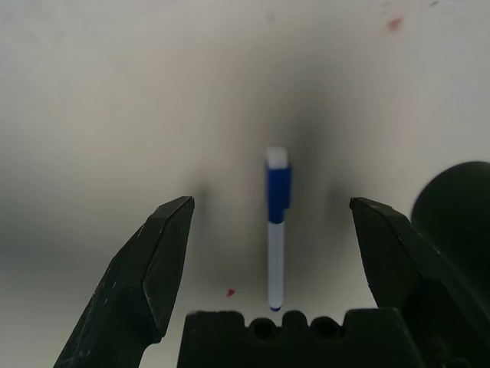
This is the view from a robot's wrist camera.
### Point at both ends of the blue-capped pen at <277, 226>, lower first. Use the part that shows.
<275, 310> and <278, 146>

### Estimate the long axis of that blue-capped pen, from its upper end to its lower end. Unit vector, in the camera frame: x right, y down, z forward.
[0.04, 0.87, 0.49]

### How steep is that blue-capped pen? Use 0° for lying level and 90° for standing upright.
1 deg.

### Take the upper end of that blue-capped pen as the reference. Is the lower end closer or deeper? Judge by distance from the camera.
Deeper.

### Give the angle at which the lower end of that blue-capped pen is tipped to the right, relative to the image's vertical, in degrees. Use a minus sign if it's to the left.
-1

